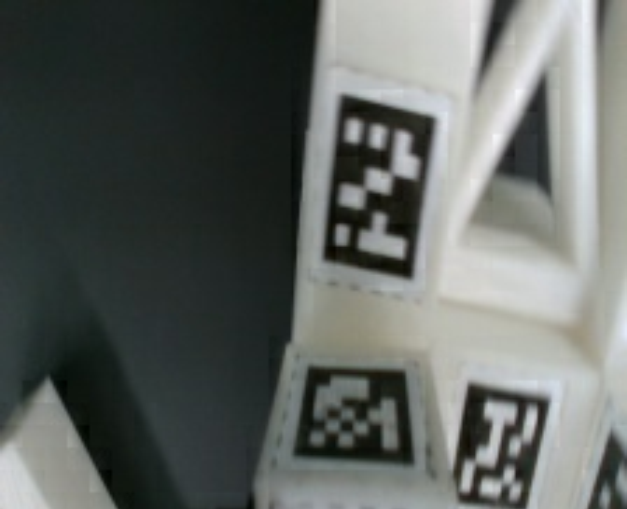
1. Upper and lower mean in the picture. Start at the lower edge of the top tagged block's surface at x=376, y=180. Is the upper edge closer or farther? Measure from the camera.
Closer.
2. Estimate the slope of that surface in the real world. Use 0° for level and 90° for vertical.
4°.
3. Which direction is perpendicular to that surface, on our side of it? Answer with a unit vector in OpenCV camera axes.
x=0.02, y=0.31, z=-0.95
